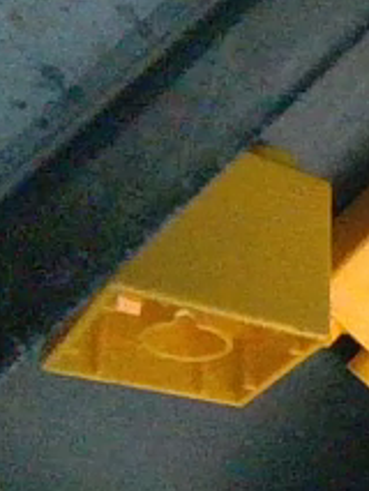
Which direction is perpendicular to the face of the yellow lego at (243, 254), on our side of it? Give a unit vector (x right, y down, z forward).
(0.43, -0.58, -0.69)

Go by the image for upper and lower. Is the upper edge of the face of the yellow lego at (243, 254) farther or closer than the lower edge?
farther

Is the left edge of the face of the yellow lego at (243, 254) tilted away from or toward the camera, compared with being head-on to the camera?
toward

